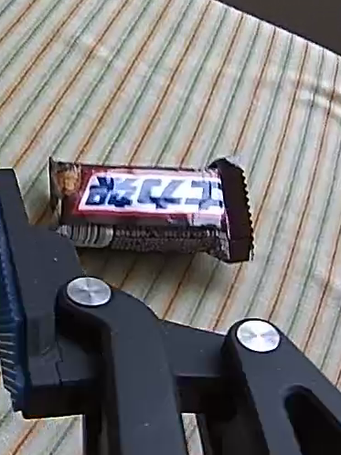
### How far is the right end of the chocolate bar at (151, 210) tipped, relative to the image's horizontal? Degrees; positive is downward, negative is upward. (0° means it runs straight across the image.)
3

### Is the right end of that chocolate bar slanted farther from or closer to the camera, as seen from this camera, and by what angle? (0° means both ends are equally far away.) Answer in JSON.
{"direction": "farther", "degrees": 19}

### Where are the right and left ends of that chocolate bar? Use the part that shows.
(258, 213) and (43, 202)

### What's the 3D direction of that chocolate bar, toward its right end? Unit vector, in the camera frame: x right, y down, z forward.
[0.93, 0.06, 0.35]

